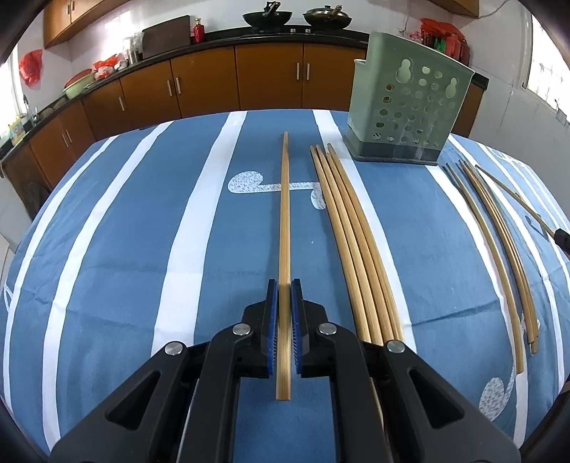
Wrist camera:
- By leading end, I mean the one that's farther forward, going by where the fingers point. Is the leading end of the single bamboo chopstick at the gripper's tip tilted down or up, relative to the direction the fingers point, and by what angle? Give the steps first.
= Ends: upper [285, 131]; lower [284, 400]
Axis, lower to upper (right, down, forward): [0.00, -0.77, 0.63]
Fingers: [-0.02, -0.27, 0.96]
Result: 35 degrees up.
